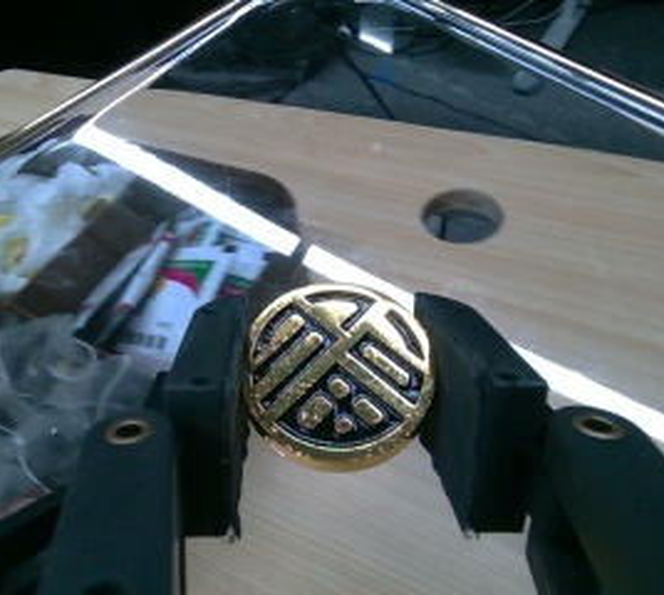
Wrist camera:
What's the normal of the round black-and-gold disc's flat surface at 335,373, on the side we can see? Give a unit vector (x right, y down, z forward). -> (-0.03, -0.43, -0.90)
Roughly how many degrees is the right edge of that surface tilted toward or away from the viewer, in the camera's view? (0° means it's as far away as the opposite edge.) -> 1° toward the viewer
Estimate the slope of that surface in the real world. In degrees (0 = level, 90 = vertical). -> 14°
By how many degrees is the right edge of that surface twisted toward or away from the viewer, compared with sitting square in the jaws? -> 7° toward the viewer
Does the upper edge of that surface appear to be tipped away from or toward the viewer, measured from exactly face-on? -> away from the viewer
